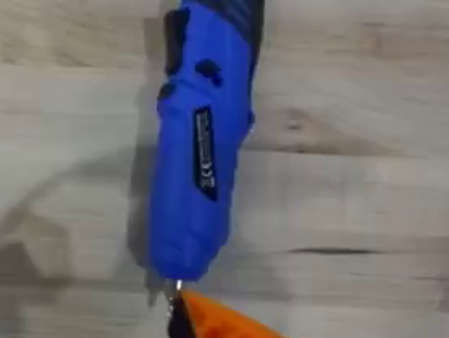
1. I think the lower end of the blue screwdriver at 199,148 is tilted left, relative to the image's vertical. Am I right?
Yes.
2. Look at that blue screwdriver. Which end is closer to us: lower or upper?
Lower.
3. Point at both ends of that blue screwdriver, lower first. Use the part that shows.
180,281 and 221,0
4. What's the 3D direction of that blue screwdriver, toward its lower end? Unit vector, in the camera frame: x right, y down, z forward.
x=-0.11, y=0.98, z=-0.16
